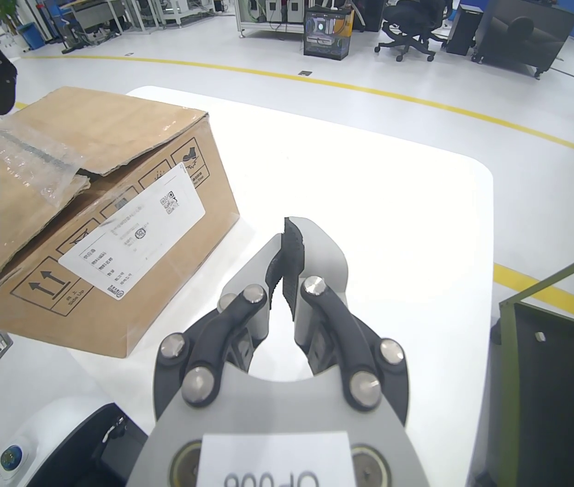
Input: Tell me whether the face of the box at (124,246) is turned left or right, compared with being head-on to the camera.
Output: Right
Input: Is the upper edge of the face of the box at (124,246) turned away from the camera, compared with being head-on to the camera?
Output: Nope
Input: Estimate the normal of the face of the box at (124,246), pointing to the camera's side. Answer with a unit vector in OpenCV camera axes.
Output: (0.87, 0.37, -0.32)
